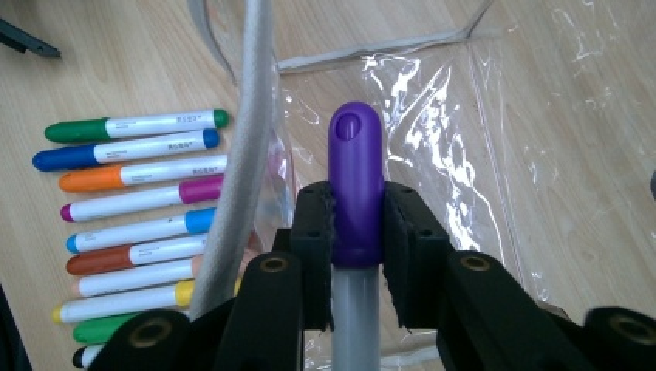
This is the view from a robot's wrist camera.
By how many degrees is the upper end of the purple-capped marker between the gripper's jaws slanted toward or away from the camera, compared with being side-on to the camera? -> 11° away from the camera
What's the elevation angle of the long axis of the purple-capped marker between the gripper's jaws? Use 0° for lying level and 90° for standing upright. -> 4°
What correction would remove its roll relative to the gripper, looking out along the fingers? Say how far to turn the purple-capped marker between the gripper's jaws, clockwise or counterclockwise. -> Turn it 1° counterclockwise
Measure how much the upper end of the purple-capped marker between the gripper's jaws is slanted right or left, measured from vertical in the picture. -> 0°
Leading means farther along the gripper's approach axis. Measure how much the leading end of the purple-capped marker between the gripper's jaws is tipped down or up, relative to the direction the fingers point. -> 62° up
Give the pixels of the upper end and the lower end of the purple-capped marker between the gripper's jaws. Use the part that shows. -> (x=357, y=102) and (x=357, y=267)
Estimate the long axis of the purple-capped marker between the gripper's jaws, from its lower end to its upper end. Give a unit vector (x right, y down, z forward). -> [0.01, -0.98, 0.17]
